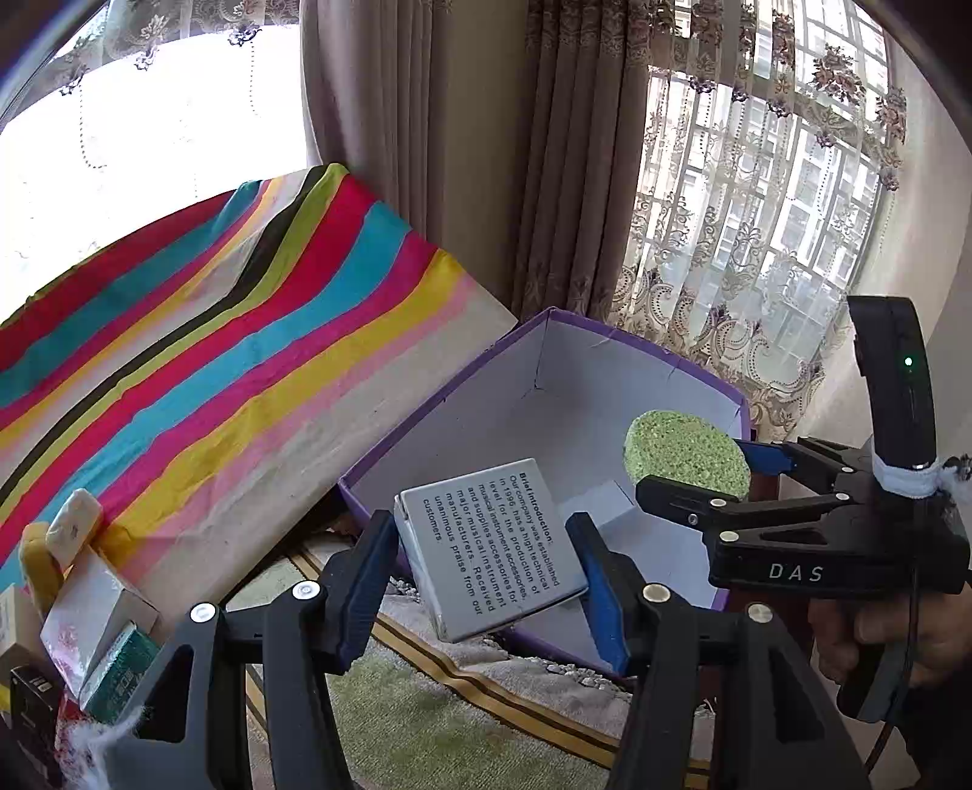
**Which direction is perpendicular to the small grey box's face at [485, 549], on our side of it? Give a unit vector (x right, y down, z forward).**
(0.17, -0.59, -0.79)

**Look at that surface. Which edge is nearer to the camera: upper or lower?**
Lower

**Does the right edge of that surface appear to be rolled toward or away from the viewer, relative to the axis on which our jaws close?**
Away

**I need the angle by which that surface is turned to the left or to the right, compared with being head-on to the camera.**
Right by 10 degrees

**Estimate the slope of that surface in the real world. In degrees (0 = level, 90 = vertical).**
14 degrees

